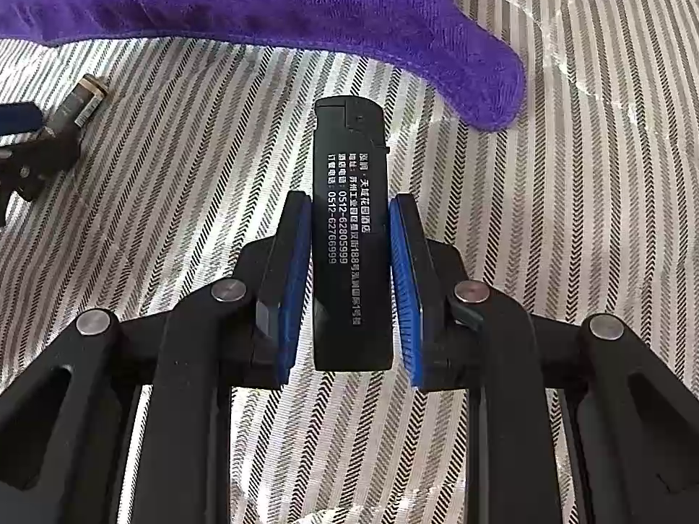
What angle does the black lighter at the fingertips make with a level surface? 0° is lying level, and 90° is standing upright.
7°
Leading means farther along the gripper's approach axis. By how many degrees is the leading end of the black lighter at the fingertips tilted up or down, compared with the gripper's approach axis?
up by 48°
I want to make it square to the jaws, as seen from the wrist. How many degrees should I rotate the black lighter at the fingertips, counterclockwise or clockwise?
turn it clockwise by 3°
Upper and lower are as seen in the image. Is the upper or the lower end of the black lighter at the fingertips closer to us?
lower
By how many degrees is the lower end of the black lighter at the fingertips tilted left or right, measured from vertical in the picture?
right by 2°
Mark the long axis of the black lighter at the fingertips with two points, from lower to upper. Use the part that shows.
(x=354, y=372) and (x=345, y=95)
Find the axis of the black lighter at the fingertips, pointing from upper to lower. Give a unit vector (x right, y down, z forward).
x=0.03, y=0.99, z=-0.10
